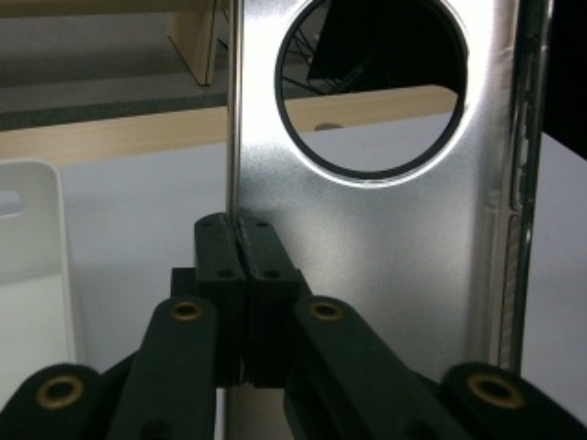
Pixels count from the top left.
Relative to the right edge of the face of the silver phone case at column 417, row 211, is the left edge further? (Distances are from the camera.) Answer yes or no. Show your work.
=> Normal (right, down, forward): (0.18, 0.04, -0.98)
Result: No.
